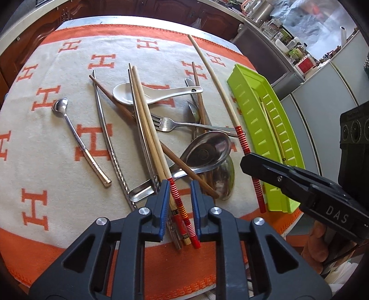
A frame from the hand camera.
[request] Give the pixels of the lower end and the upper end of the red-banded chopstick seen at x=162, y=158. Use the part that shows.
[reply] x=198, y=248 and x=133, y=66
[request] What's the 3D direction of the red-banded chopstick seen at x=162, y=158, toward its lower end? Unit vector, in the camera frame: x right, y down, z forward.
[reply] (0.35, 0.93, -0.11)
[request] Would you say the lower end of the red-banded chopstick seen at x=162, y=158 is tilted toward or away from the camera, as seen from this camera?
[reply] Toward.
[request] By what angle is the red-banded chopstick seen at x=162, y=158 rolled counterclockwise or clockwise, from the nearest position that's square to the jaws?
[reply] 23° counterclockwise.
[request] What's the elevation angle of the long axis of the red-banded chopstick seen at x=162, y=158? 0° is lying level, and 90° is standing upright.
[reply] 5°.
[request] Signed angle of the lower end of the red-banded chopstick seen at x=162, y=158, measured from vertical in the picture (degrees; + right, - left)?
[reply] 20
